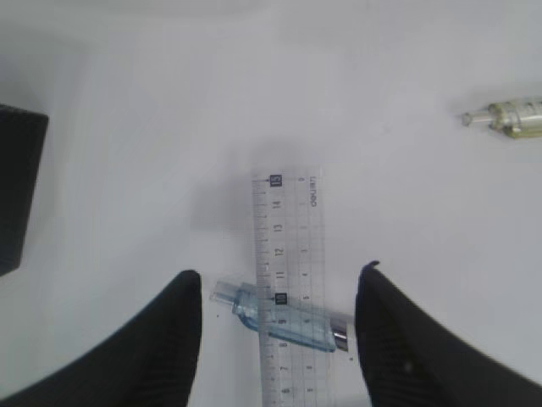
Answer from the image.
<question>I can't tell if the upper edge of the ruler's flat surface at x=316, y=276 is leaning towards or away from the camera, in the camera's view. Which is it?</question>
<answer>Towards</answer>
